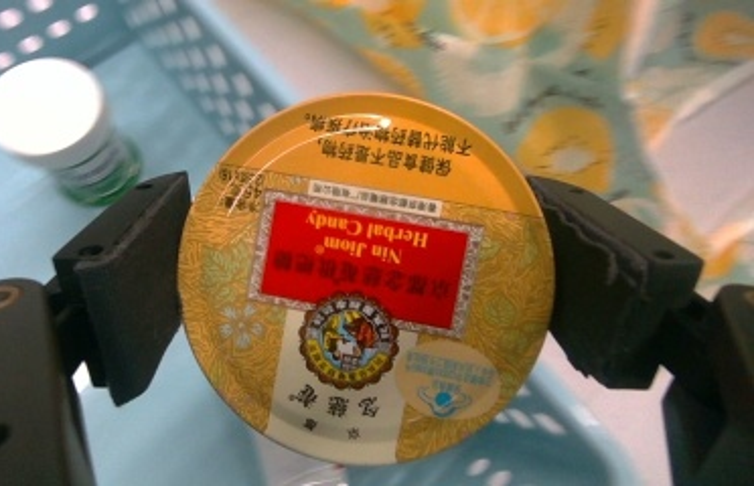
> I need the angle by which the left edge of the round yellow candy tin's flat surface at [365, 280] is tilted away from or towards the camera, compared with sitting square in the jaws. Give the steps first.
Normal (right, down, forward): [0.05, 0.01, -1.00]
Line between the fingertips: [0.99, 0.00, 0.12]
Result: Away by 4°
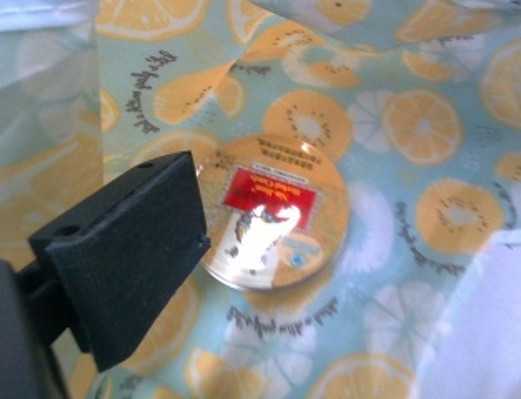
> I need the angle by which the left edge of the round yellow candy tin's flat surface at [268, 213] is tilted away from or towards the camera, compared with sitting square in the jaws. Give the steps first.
Normal (right, down, forward): [-0.06, -0.36, -0.93]
Line between the fingertips: [0.97, 0.00, -0.25]
Result: Towards by 10°
